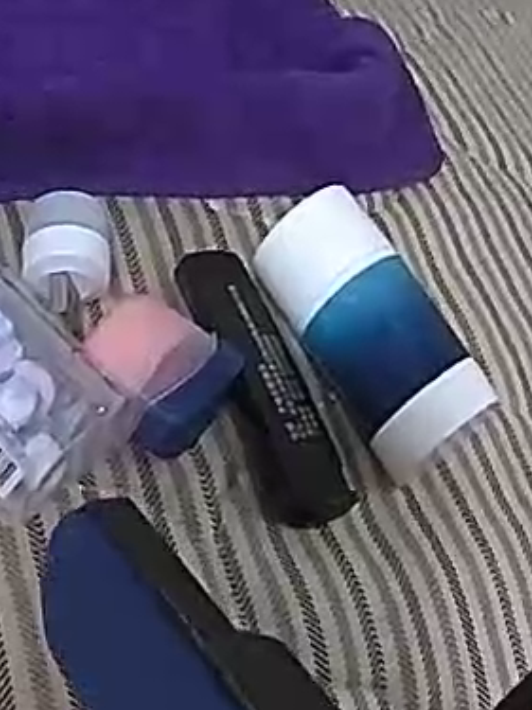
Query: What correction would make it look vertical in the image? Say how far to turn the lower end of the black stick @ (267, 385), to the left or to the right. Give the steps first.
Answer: Ends: lower (320, 529); upper (207, 243)
Result: turn it left by 22°
